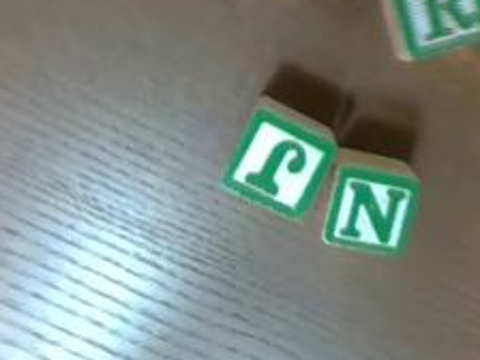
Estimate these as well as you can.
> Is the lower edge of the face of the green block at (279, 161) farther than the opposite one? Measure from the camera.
yes
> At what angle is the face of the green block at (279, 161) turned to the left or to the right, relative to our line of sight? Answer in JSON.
{"direction": "left", "degrees": 2}
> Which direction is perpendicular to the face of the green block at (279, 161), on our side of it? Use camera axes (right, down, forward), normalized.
[-0.08, 0.22, -0.97]
